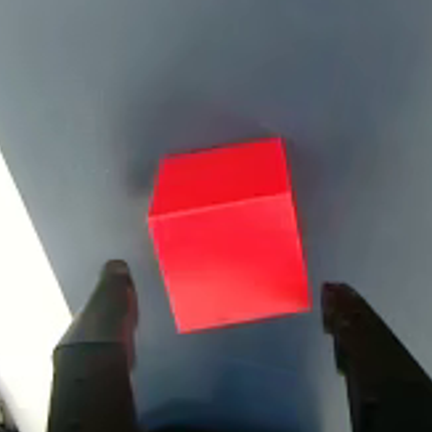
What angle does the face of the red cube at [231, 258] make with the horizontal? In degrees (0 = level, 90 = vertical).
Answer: 5 degrees
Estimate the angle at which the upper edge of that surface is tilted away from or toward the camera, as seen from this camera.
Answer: toward the camera by 20 degrees
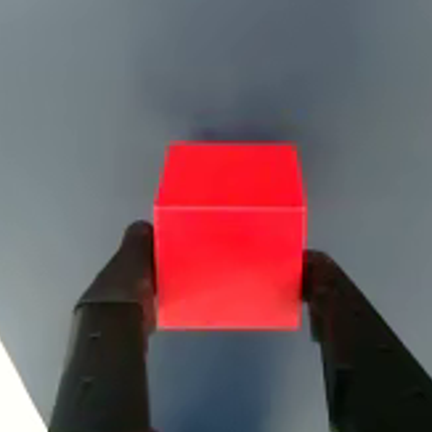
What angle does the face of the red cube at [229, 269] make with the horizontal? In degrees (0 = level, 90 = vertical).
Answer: 8 degrees
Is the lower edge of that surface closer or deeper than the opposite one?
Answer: deeper
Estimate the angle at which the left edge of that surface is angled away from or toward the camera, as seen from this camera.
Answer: away from the camera by 2 degrees
